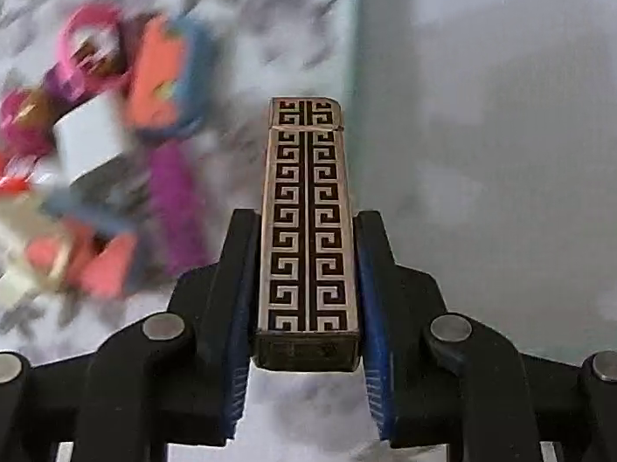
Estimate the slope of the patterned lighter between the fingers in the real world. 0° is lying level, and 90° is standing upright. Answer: 31 degrees
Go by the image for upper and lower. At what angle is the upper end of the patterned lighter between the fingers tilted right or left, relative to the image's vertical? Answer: left by 1 degree
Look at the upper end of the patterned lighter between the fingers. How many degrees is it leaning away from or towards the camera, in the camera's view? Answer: away by 49 degrees
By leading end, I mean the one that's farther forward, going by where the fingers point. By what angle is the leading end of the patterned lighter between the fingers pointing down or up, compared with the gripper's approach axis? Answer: up by 14 degrees
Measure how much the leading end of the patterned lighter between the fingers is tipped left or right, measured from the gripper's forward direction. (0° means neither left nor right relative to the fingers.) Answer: 0 degrees
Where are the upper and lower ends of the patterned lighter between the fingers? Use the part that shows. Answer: (301,97) and (306,371)
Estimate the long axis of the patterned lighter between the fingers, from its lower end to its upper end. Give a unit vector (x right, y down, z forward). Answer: (-0.02, -0.70, 0.71)
